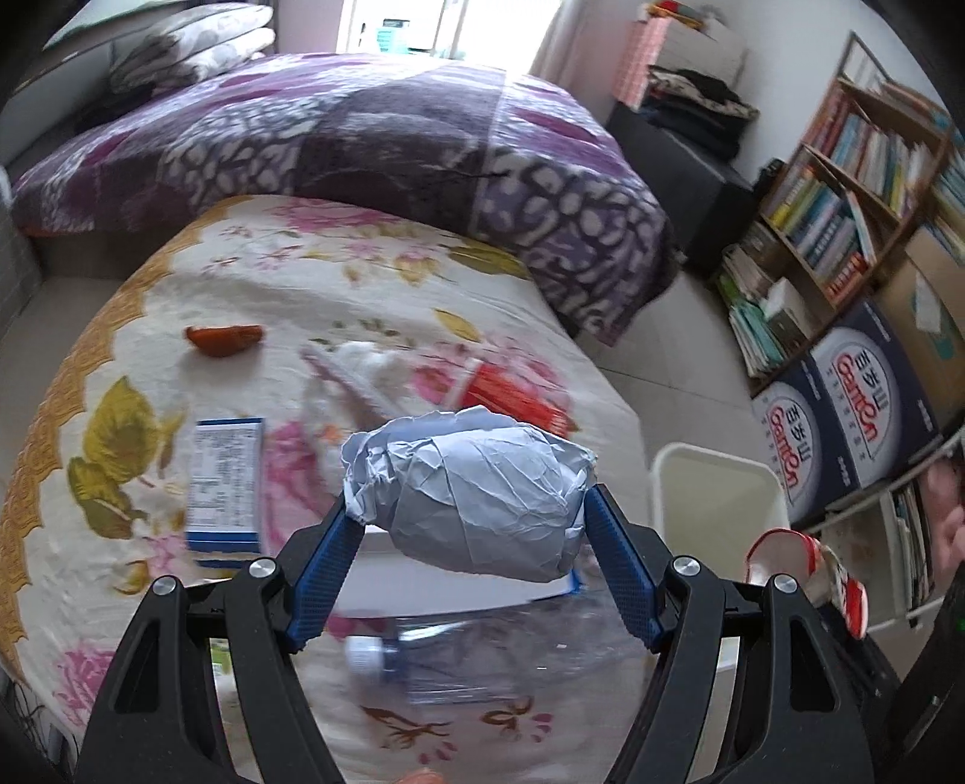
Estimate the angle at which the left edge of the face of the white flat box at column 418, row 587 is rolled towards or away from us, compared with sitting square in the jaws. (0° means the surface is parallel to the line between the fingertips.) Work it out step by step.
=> Normal (right, down, forward): x=0.11, y=-0.57, z=-0.81
Line between the fingertips: x=1.00, y=0.01, z=0.03
Result: Towards by 4°.
